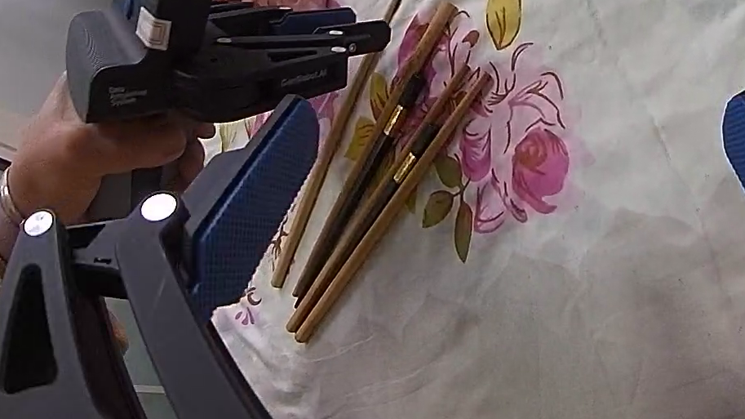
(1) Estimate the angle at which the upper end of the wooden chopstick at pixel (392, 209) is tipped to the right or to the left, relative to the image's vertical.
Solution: to the right by 35°
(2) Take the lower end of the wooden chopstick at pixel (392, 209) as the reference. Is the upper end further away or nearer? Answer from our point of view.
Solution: nearer
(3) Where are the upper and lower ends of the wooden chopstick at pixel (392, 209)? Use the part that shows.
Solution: (486, 72) and (298, 341)
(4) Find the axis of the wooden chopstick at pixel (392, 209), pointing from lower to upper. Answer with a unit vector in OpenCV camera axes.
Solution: x=0.49, y=-0.72, z=-0.48
